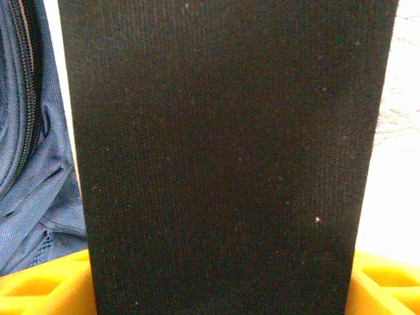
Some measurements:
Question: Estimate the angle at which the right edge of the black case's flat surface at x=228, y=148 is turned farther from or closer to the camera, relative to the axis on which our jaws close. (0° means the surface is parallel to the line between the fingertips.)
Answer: 1° closer

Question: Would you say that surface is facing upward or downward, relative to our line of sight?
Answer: Down

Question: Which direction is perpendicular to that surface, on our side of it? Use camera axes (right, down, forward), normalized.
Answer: [-0.02, 0.21, -0.98]

